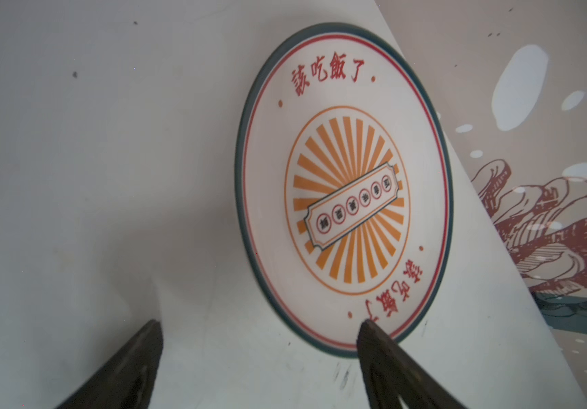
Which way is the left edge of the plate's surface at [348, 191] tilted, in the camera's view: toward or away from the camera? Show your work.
Normal (right, down, forward): [0.57, -0.02, -0.82]
Result: toward
